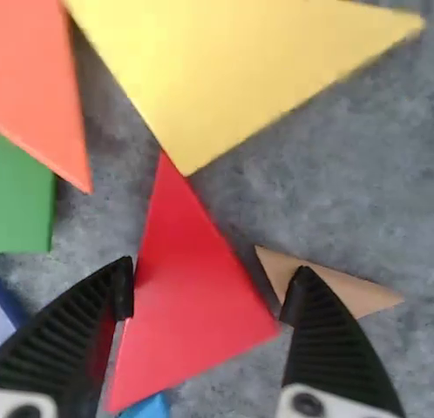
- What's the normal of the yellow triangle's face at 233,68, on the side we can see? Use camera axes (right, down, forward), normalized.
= (0.07, 0.37, -0.92)
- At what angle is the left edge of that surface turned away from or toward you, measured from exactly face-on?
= 6° toward
